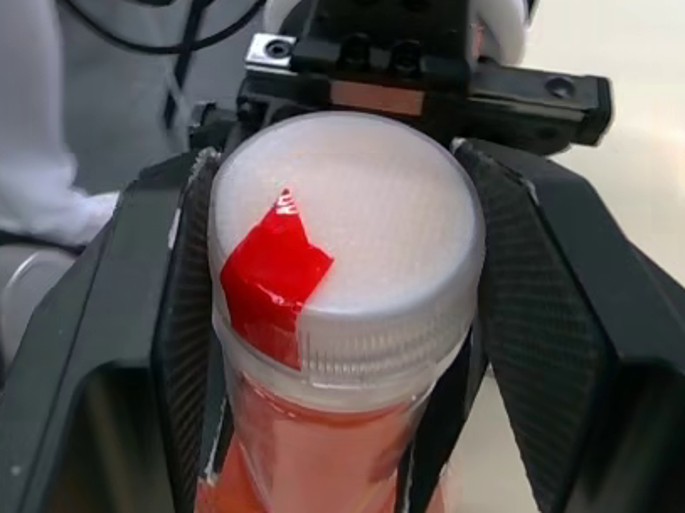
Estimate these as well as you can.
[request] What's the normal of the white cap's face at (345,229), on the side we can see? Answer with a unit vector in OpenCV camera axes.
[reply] x=0.08, y=-0.64, z=-0.76
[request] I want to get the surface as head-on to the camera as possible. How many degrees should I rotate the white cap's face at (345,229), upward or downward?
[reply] turn it down by 42°
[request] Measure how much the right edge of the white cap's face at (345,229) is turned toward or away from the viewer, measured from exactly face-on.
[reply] away by 6°
